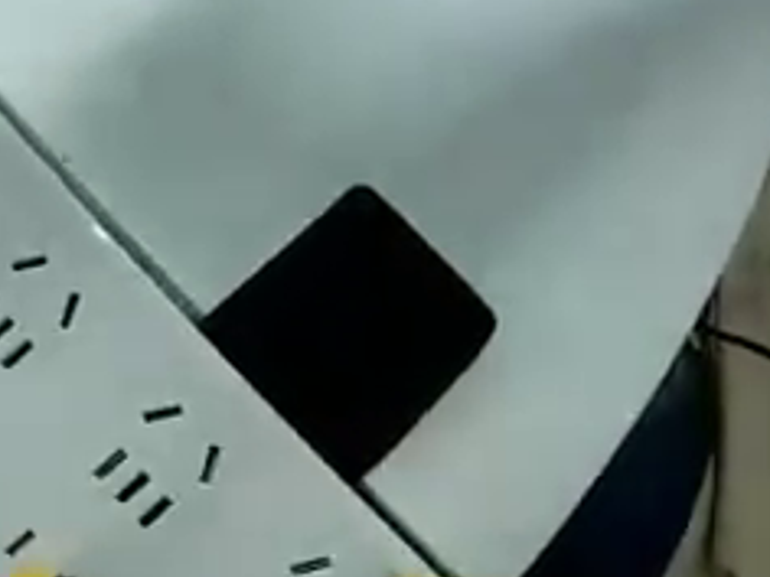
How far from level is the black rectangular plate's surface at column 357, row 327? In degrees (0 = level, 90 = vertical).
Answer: 1°
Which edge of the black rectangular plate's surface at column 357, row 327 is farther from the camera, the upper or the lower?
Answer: Upper
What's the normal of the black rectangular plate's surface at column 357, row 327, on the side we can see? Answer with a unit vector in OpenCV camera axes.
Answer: x=0.30, y=-0.29, z=-0.91
